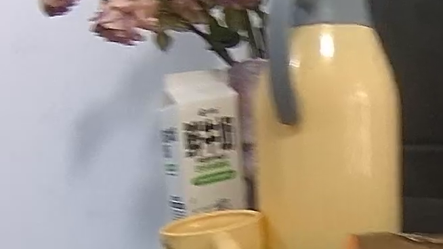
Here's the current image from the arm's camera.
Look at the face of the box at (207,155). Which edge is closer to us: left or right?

Left

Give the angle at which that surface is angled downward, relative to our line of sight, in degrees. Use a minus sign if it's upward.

-1

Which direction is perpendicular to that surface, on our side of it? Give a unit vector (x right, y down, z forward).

[0.32, -0.07, -0.94]

